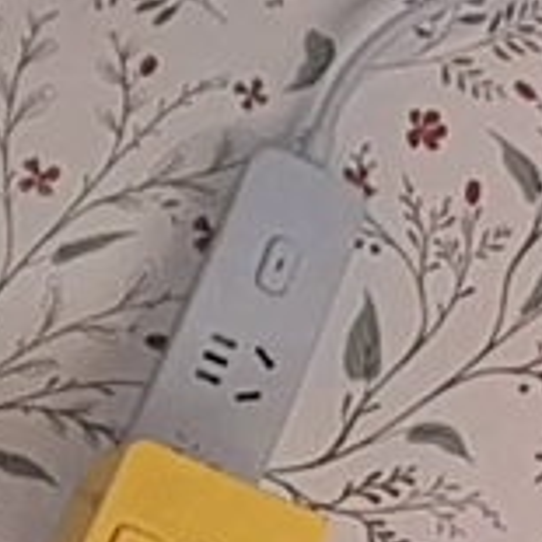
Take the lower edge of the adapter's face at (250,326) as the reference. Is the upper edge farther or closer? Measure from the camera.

Farther.

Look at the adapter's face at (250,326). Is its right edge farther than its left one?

Yes.

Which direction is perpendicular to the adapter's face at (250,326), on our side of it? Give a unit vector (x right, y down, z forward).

x=0.30, y=-0.20, z=-0.93

